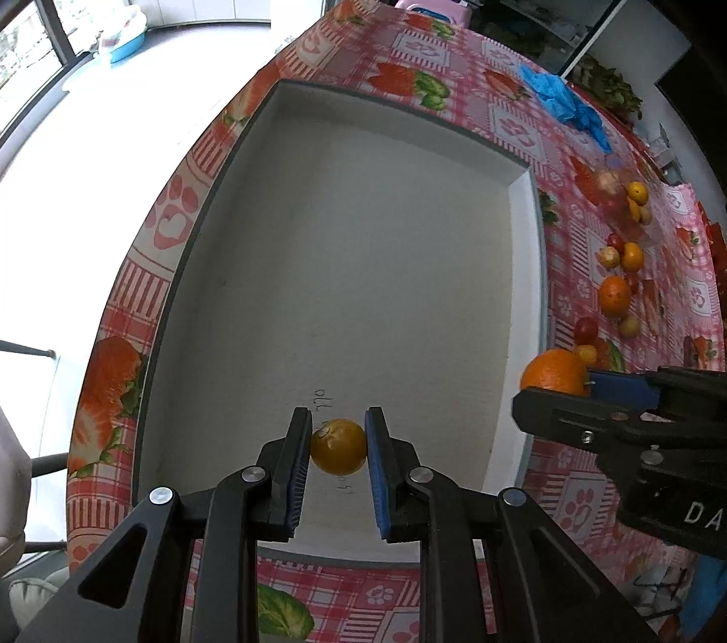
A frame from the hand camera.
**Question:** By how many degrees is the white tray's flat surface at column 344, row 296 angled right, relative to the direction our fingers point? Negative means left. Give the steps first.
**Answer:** Normal (right, down, forward): [0.22, -0.20, -0.95]
Fingers: [-0.09, -0.21, 0.97]
Result: 8

